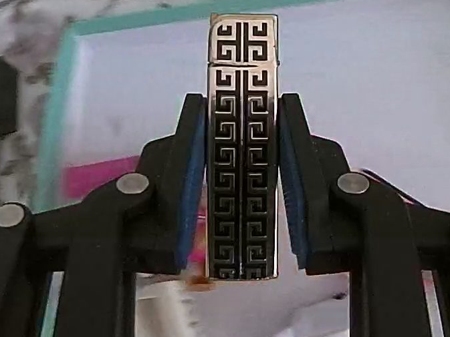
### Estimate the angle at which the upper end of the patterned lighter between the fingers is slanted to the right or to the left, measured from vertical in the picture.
1° right

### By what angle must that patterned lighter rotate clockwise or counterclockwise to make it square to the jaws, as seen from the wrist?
Turn it 1° CCW

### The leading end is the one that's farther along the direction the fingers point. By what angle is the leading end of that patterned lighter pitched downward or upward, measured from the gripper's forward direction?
55° up

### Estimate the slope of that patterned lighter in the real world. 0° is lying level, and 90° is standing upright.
16°

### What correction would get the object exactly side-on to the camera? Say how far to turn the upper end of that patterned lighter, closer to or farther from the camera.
Turn it 1° farther from the camera

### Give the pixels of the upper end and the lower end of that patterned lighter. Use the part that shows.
(x=245, y=14) and (x=241, y=280)

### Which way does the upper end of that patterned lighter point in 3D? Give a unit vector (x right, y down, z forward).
[0.02, -1.00, -0.07]

